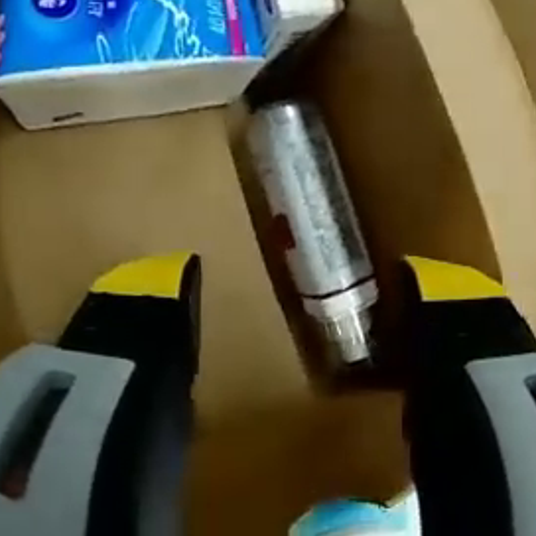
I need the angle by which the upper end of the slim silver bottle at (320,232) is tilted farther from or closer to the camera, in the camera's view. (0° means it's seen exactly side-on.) 7° closer.
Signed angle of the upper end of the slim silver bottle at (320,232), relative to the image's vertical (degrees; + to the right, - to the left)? -16
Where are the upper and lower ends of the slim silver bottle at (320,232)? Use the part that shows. (282,101) and (358,362)
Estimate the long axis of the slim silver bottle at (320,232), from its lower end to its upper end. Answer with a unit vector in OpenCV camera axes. (-0.27, -0.95, -0.15)
